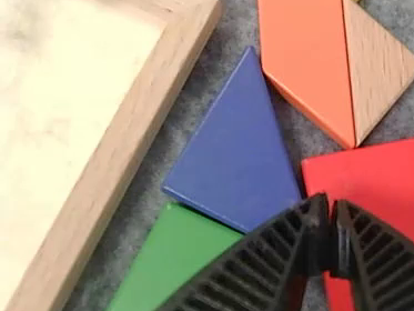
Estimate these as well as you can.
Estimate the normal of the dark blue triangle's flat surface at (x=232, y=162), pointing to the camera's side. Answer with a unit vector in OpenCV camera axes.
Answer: [-0.08, -0.19, -0.98]
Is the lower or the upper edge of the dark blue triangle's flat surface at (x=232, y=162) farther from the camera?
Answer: upper
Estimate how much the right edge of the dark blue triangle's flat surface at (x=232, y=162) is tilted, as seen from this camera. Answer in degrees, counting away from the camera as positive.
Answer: -2
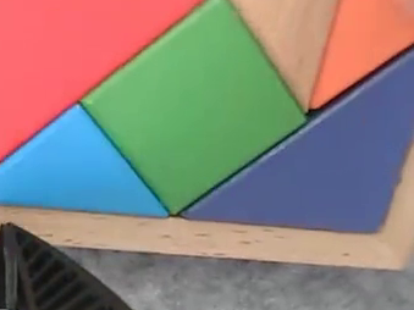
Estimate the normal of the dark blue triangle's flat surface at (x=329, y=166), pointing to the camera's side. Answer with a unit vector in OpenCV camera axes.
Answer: [0.35, 0.32, -0.88]
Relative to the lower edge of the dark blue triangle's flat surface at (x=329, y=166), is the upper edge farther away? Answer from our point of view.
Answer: no
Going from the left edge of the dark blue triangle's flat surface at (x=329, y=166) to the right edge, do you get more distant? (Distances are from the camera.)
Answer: yes
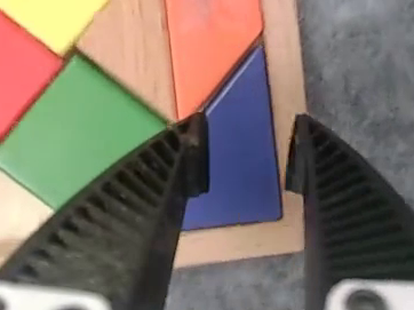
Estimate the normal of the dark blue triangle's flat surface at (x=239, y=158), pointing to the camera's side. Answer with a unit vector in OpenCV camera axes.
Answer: [0.01, 0.18, -0.98]
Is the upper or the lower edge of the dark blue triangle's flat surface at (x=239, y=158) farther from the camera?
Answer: lower
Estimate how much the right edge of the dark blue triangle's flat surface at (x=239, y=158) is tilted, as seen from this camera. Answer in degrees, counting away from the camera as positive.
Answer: 4
